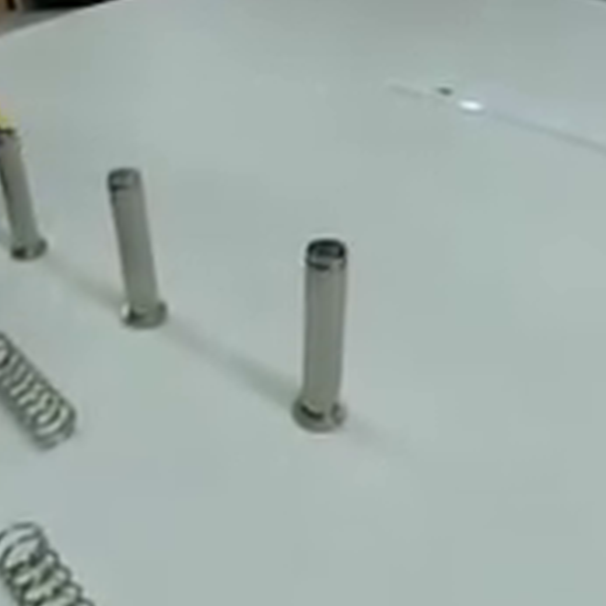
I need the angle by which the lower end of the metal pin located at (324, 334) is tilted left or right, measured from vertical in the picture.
3 degrees left.
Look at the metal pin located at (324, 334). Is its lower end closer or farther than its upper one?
Farther.
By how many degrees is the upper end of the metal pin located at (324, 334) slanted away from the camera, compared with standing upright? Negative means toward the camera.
0
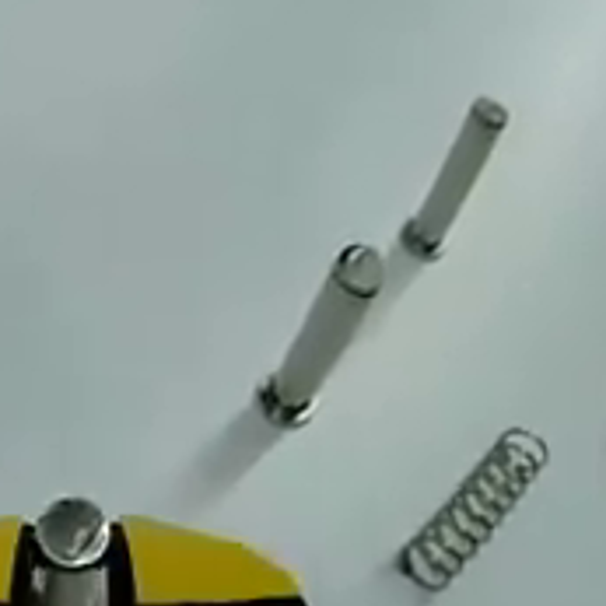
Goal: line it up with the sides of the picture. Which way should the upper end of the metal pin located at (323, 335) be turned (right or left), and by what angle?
Turn it 29 degrees left.
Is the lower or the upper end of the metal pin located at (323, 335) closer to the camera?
Upper.
